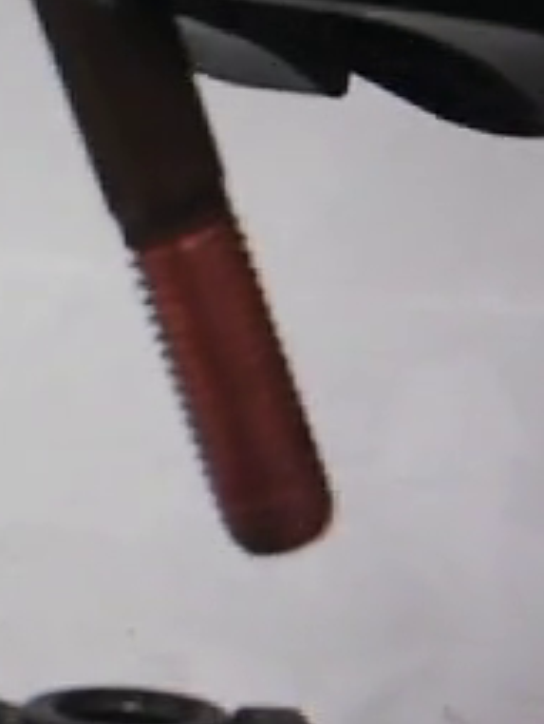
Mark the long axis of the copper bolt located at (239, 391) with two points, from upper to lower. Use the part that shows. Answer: (183, 234) and (294, 549)
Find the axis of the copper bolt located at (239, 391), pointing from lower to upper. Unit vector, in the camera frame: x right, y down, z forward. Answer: x=-0.31, y=-0.91, z=-0.29
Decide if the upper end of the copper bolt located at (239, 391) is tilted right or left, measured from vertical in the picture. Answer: left
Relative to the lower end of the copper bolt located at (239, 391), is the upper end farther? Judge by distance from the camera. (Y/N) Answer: N
